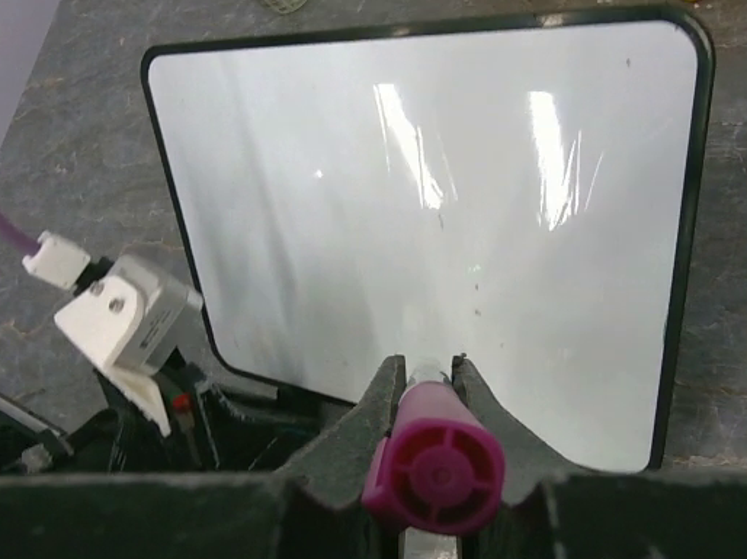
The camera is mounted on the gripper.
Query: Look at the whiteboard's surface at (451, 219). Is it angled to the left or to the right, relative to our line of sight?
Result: left
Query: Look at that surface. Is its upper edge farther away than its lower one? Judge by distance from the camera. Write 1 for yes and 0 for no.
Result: 0
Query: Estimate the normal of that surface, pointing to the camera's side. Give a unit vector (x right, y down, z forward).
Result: x=-0.55, y=0.34, z=-0.76
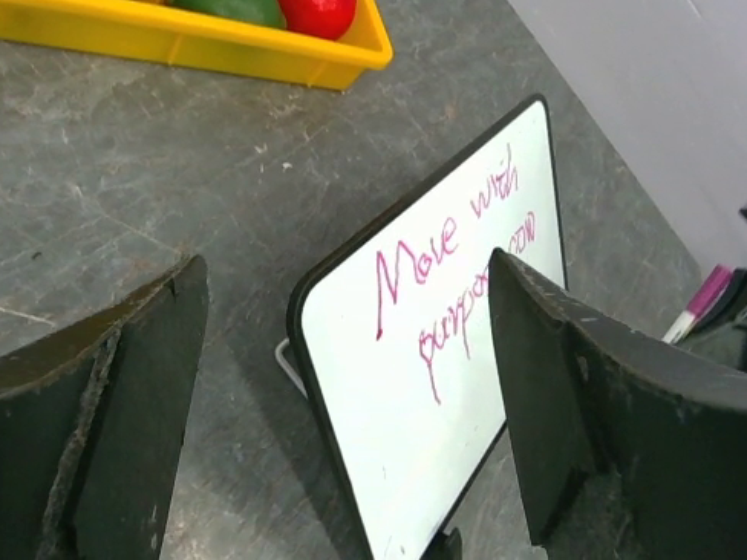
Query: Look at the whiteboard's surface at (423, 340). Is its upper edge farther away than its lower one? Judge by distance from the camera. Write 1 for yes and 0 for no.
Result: 0
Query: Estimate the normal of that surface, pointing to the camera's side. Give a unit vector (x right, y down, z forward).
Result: x=0.80, y=0.14, z=-0.58
